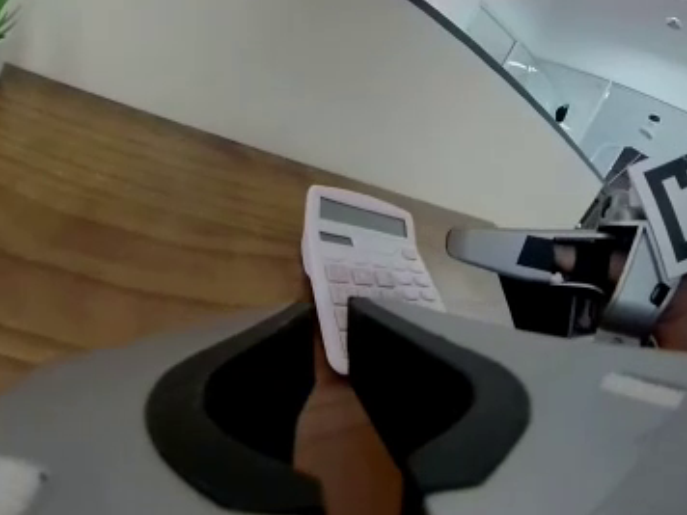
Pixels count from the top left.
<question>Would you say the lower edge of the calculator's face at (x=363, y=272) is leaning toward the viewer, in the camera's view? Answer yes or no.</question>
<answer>yes</answer>
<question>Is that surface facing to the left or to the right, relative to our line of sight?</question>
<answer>right</answer>
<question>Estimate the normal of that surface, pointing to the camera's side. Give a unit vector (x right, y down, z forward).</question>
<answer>[0.48, -0.54, -0.69]</answer>
